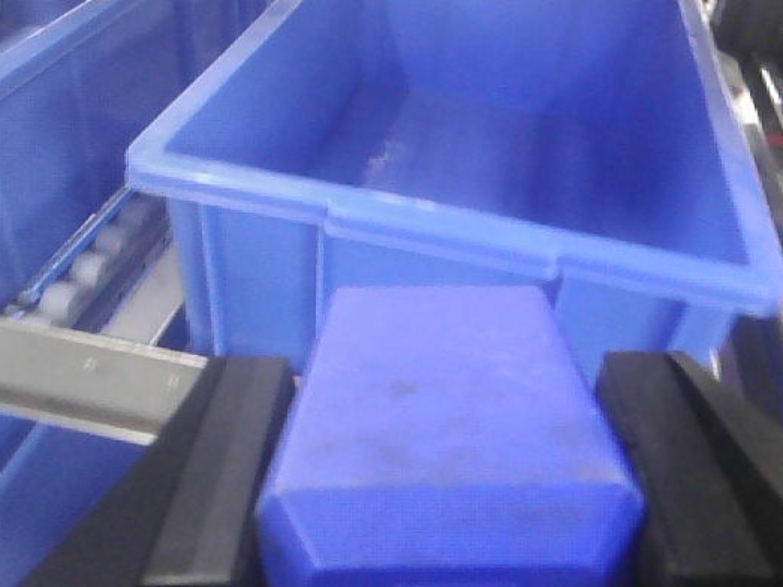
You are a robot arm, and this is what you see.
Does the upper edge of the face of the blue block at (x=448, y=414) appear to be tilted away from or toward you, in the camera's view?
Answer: Away.
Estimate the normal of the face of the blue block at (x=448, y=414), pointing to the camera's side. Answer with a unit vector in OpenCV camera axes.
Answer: x=0.00, y=-0.88, z=-0.48
